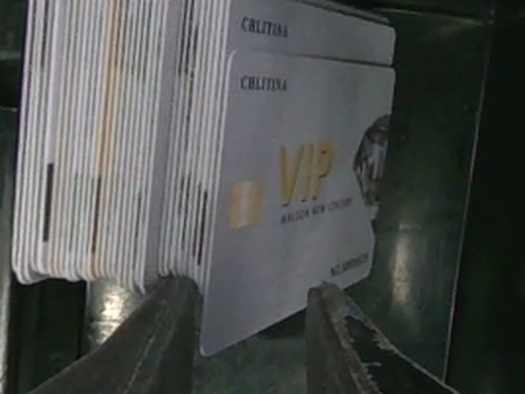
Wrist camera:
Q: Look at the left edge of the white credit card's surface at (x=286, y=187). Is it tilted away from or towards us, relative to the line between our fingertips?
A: towards
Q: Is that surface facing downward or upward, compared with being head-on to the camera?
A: down
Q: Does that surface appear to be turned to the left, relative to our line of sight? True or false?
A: false
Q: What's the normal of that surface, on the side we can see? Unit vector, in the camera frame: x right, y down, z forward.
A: x=0.88, y=0.15, z=-0.44
